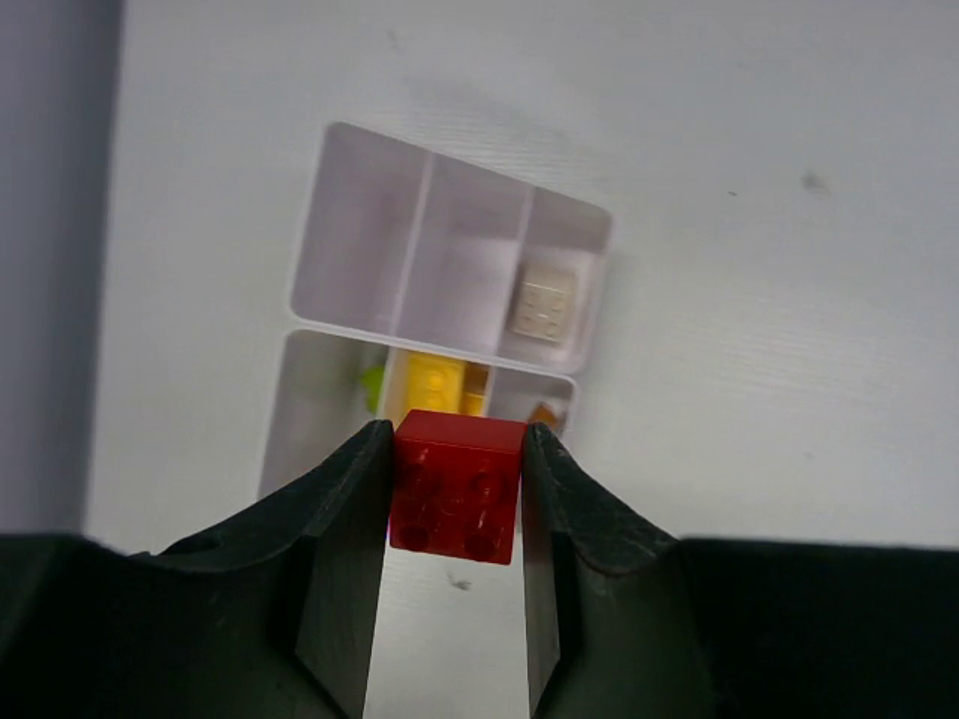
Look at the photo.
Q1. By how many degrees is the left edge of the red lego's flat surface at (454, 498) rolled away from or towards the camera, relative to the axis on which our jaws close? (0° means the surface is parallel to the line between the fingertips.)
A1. away from the camera by 6°

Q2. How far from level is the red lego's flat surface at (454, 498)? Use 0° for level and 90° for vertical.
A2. 11°

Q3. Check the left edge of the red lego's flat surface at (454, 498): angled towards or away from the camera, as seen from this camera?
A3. away from the camera

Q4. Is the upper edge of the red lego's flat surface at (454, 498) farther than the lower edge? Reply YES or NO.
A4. NO

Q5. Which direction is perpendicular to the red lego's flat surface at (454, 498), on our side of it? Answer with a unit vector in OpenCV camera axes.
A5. [-0.11, 0.22, -0.97]

